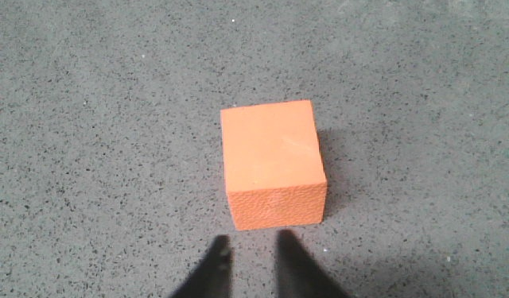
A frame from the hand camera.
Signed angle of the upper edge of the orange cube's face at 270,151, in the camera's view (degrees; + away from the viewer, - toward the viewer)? 34
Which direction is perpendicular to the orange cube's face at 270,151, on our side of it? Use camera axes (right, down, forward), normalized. x=-0.07, y=-0.56, z=-0.83
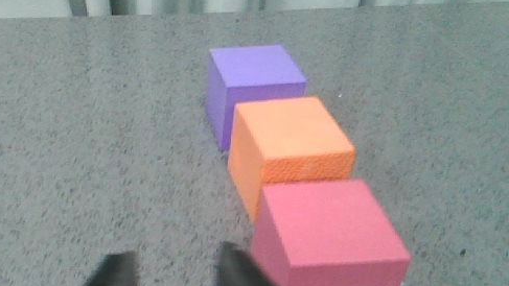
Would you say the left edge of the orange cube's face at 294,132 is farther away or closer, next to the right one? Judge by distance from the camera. Closer.
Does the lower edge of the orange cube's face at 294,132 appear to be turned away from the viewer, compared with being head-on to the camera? No.
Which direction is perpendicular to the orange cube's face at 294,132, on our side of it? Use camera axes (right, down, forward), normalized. x=0.10, y=-0.81, z=-0.58
